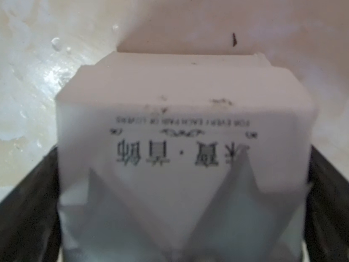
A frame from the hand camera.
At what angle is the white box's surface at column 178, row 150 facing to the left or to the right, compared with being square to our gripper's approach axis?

left by 2°

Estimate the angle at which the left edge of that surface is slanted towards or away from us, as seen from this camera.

away by 3°

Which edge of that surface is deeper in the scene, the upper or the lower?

lower

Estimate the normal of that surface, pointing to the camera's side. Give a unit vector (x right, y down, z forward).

[-0.06, 0.51, -0.86]

